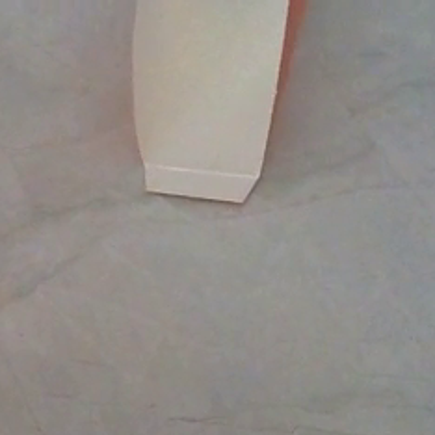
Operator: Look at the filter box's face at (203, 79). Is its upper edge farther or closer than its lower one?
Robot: Closer.
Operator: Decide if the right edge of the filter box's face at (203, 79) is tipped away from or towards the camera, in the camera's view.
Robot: Towards the camera.
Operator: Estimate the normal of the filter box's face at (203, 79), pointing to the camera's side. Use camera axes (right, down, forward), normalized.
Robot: x=-0.18, y=0.52, z=-0.83
